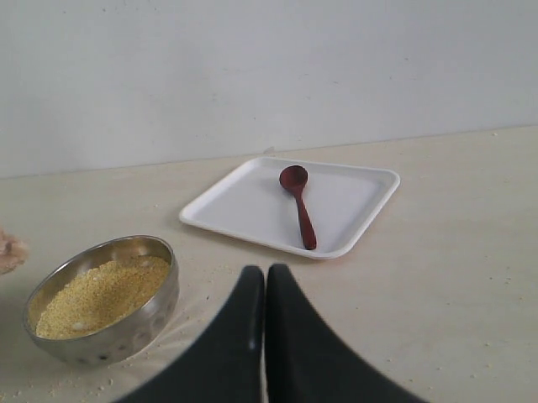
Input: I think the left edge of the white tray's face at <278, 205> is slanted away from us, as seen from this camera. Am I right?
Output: Yep
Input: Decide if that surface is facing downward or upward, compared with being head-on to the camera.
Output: Up
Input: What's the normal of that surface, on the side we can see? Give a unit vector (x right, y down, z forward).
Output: [-0.21, -0.84, -0.50]
